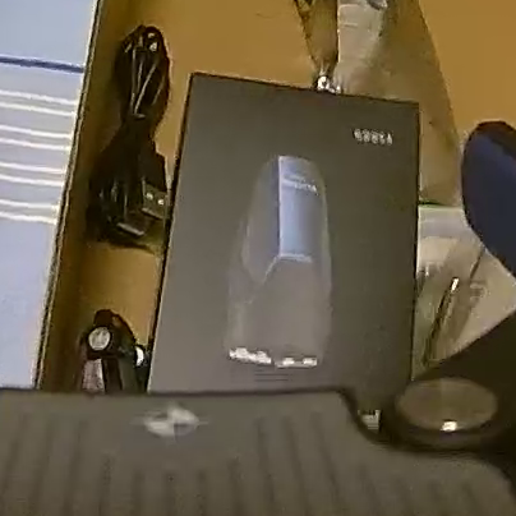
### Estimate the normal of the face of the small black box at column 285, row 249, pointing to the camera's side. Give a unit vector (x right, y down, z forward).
x=0.13, y=-0.29, z=-0.95

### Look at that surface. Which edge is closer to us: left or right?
The left edge

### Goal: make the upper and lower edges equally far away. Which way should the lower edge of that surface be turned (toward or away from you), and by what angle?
Turn it away from me by 18 deg

